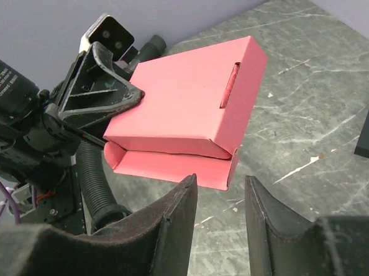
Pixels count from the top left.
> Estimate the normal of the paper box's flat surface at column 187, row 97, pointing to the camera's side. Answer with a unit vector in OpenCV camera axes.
x=-0.65, y=-0.44, z=-0.62
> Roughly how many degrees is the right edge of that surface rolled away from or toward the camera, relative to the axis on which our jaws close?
32° toward
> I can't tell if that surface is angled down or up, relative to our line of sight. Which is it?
Up
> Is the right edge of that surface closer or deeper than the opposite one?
Closer
